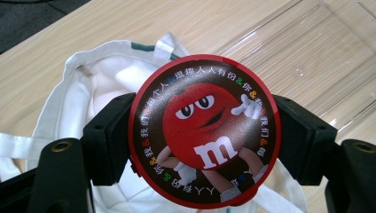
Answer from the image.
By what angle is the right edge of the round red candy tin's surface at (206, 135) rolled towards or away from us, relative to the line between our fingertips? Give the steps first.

Normal (right, down, forward): (0.00, -0.05, -1.00)
Line between the fingertips: (1.00, 0.00, 0.00)
Result: 0 deg

